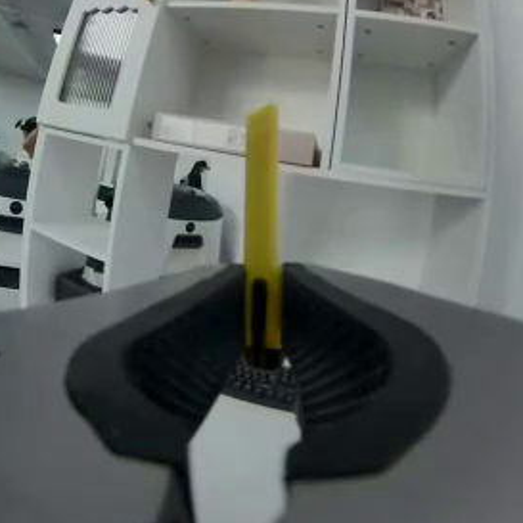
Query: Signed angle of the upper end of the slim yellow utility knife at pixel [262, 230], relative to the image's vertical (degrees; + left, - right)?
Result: 1
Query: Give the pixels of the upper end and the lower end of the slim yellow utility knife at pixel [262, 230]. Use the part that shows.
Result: [260, 104] and [264, 368]
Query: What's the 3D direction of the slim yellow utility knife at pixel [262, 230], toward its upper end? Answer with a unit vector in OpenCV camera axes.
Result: (-0.01, -0.98, -0.20)
